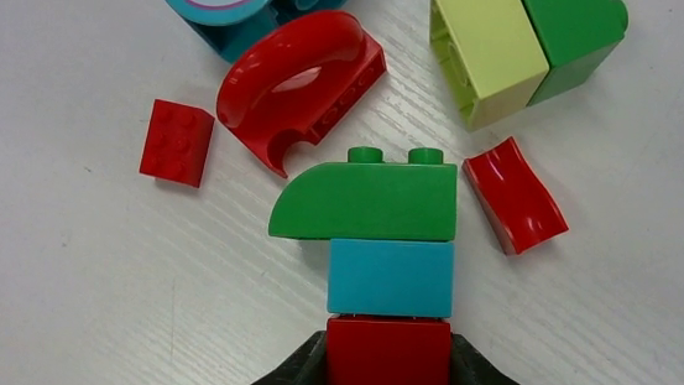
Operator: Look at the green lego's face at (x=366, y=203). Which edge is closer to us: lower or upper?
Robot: lower
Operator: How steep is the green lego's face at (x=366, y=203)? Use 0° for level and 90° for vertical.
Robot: 2°
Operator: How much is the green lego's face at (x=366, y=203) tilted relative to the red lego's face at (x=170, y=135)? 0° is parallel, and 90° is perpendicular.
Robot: 5°
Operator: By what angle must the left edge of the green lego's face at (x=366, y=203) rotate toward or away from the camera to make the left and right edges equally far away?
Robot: turn it toward the camera by 6°
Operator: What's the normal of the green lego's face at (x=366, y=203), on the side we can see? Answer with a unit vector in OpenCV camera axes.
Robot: [-0.14, -0.17, -0.98]
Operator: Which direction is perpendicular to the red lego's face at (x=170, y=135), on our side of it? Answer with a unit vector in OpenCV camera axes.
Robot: [-0.08, -0.12, -0.99]
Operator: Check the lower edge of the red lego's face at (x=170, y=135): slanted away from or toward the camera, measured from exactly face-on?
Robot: toward
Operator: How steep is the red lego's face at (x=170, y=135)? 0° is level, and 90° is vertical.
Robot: 5°
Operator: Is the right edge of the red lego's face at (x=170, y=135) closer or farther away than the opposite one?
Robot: closer
